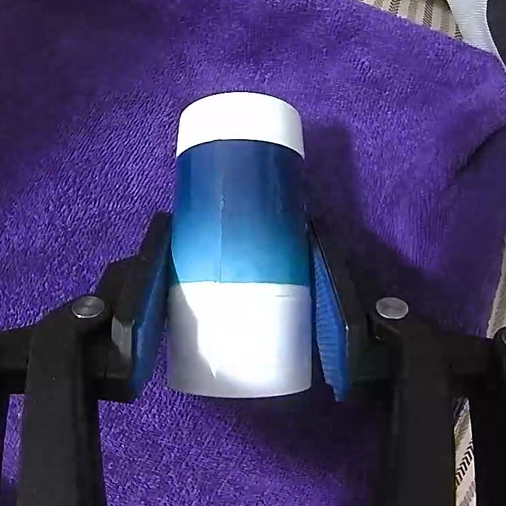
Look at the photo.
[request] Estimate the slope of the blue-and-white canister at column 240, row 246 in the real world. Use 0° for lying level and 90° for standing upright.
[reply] 0°
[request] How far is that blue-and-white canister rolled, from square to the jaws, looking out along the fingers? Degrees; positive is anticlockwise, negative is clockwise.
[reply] 2
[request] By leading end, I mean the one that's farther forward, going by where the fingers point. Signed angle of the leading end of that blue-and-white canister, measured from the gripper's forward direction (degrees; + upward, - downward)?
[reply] 46
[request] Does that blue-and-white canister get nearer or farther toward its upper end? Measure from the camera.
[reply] farther
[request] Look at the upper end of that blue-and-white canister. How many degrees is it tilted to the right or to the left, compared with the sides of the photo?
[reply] 2° to the left
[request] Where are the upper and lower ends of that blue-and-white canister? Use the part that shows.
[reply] column 235, row 93 and column 245, row 397
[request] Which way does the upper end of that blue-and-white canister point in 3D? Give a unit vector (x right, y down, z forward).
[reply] (-0.04, -0.98, 0.19)
